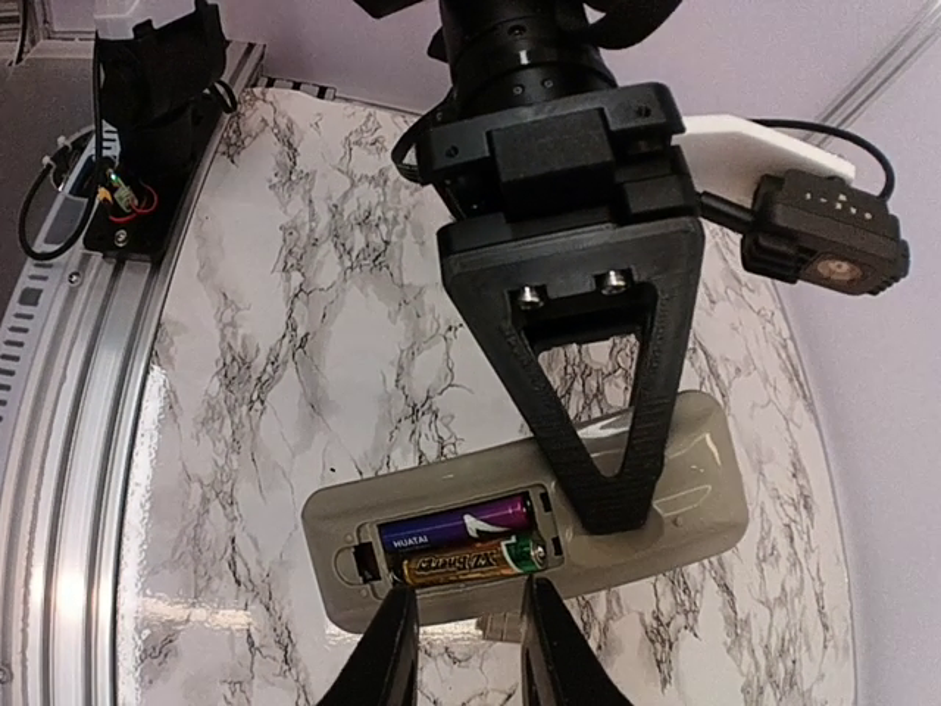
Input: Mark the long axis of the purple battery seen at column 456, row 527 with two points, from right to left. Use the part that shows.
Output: column 530, row 510 and column 380, row 541
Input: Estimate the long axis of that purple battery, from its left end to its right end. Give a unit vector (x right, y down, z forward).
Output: (0.95, -0.27, -0.14)
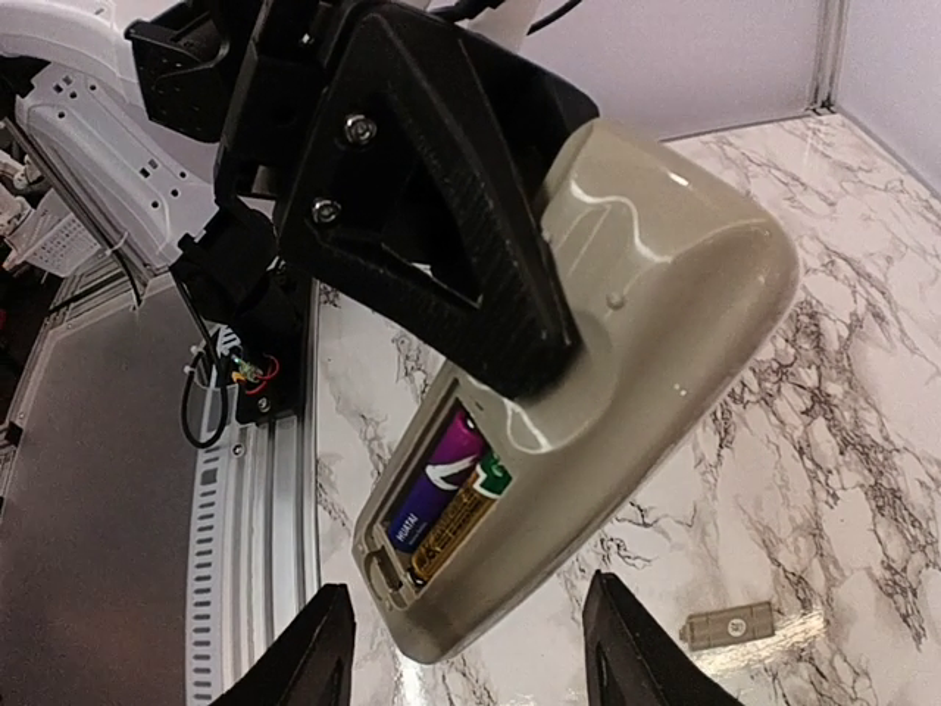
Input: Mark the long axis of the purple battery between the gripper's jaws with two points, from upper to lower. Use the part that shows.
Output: column 477, row 419 and column 397, row 548
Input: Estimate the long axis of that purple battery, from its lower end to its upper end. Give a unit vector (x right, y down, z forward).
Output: (0.42, -0.78, -0.46)
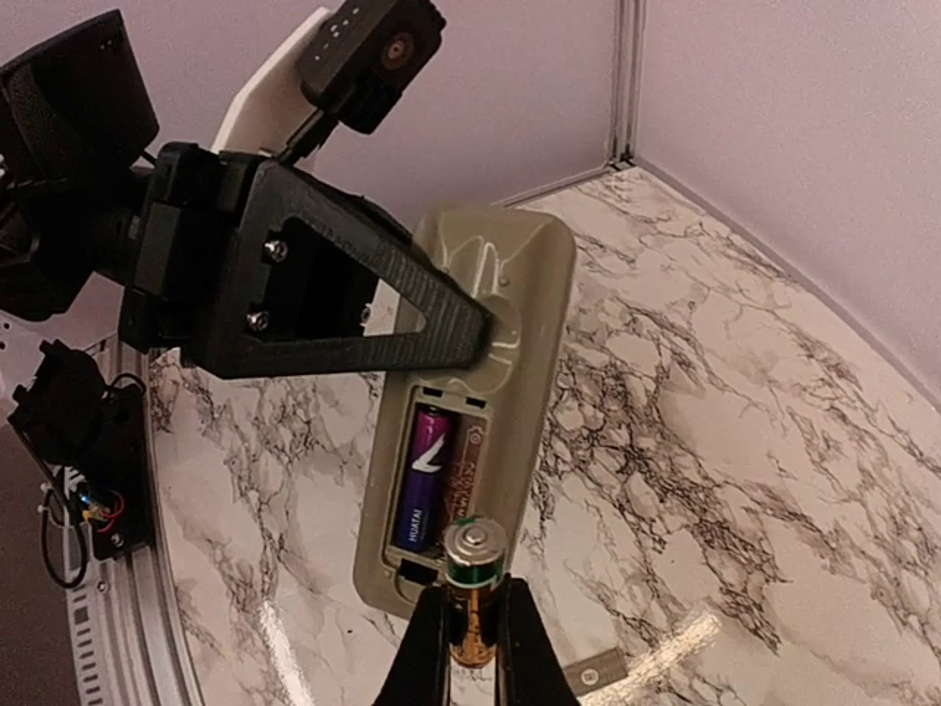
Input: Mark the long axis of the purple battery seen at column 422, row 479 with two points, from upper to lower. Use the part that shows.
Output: column 436, row 408 and column 409, row 550
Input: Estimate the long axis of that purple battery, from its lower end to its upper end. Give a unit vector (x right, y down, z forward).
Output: (0.20, -0.98, -0.02)
